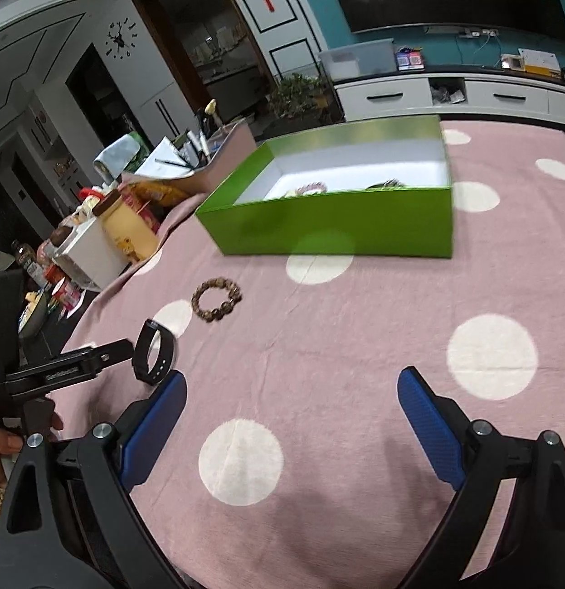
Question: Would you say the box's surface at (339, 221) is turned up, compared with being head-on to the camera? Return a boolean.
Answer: false

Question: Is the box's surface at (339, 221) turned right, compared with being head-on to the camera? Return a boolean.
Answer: false

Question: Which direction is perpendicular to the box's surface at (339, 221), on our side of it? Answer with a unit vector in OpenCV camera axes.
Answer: x=-0.37, y=0.79, z=-0.49

